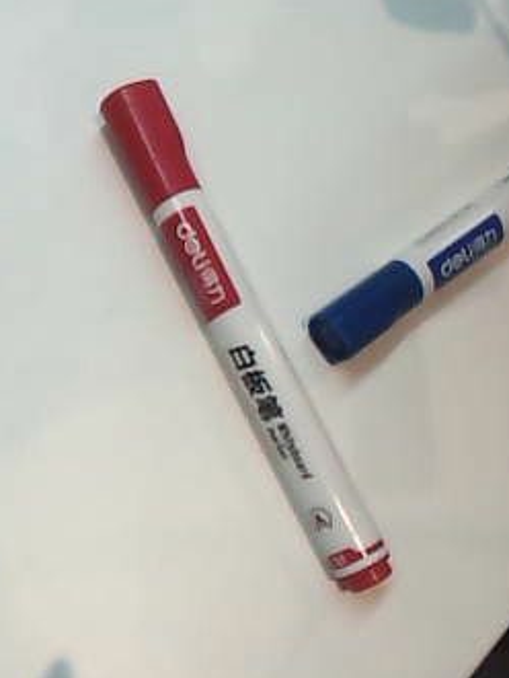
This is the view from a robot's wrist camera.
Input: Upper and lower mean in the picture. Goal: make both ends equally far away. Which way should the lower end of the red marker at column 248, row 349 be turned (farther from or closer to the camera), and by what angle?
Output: Turn it farther from the camera by 7 degrees
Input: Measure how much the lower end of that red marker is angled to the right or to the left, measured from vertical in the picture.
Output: Right by 27 degrees
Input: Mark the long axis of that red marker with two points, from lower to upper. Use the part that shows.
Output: column 369, row 590 and column 116, row 87
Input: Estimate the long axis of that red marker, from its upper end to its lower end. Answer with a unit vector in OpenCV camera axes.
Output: x=0.45, y=0.88, z=-0.12
